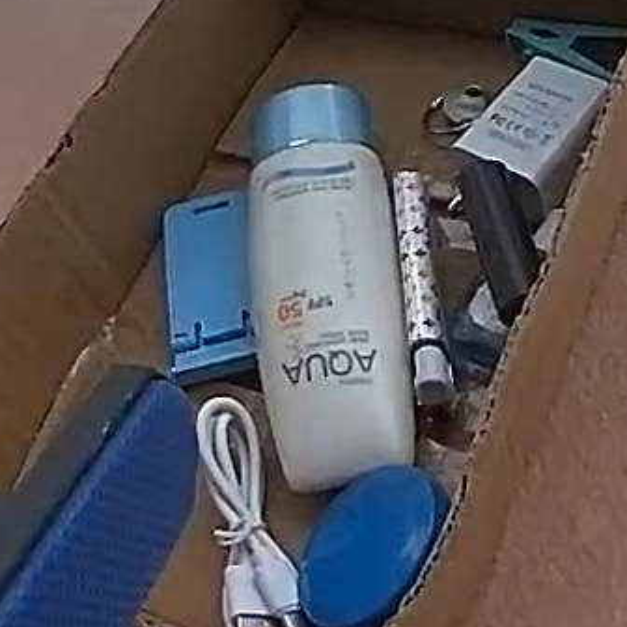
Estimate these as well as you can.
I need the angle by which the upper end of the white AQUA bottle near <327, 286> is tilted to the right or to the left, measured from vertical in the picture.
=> 7 degrees left
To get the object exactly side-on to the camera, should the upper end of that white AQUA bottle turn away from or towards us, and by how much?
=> Turn it 35 degrees towards us
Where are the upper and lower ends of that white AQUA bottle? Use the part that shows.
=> <304, 84> and <356, 486>
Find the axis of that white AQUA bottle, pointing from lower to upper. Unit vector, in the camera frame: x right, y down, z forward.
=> [-0.09, -0.84, 0.54]
